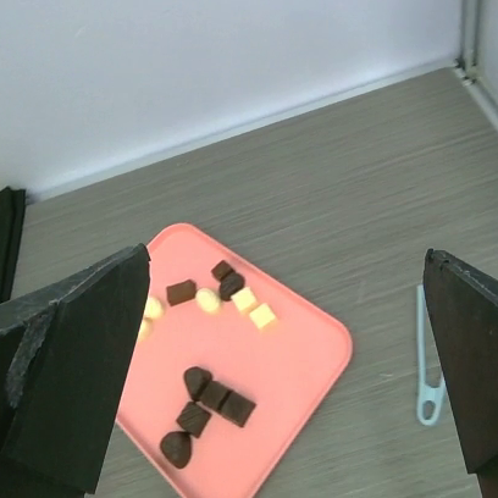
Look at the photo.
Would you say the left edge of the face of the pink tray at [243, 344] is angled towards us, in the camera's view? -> No.
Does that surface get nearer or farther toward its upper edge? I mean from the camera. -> Farther.
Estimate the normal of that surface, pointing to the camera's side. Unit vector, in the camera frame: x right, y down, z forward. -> x=-0.30, y=-0.52, z=-0.80
